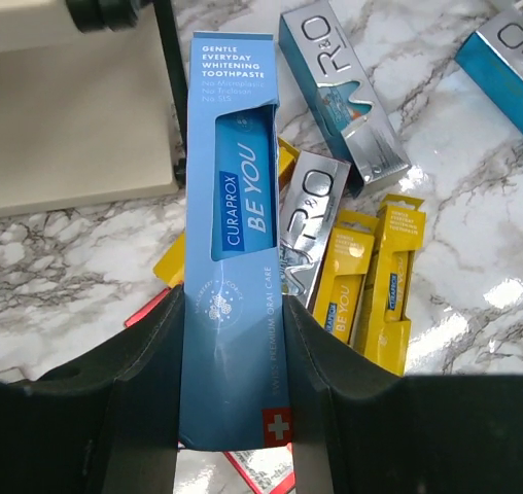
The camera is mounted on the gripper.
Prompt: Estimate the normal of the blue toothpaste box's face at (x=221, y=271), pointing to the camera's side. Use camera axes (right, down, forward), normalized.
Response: x=0.11, y=-0.33, z=-0.94

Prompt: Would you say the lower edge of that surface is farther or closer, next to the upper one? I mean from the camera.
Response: Closer

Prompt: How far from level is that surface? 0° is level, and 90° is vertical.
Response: 11 deg

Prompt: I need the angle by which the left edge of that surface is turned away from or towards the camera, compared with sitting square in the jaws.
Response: Towards by 6 deg

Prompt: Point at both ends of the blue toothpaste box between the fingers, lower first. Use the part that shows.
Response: (x=233, y=450) and (x=235, y=33)

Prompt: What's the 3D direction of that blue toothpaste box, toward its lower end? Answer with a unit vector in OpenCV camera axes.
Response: x=0.02, y=0.94, z=-0.35

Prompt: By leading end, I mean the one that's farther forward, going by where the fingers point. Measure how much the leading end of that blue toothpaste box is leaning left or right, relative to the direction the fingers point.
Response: Left by 1 deg

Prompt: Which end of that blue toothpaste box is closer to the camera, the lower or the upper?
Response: Lower

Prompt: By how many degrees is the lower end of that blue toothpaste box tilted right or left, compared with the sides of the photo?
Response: 0 deg

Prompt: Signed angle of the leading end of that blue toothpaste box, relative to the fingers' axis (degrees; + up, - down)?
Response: 20

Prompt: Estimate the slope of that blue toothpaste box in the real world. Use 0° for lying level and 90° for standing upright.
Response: 10 deg

